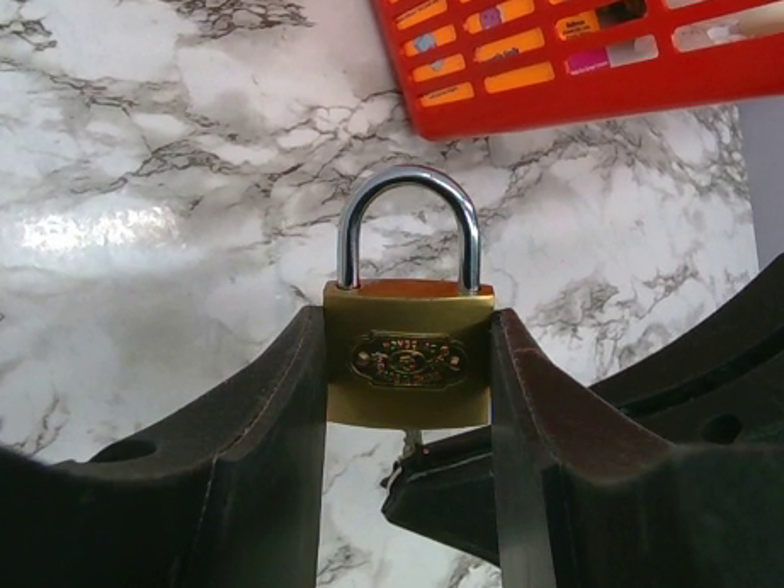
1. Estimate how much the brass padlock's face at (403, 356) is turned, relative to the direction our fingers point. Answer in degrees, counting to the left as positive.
0
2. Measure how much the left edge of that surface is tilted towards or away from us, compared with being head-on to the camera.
Away by 3 deg
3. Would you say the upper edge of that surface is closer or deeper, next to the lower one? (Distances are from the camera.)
Closer
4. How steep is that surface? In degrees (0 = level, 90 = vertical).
50 deg
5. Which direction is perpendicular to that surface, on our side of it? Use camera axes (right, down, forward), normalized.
(-0.07, 0.39, -0.92)
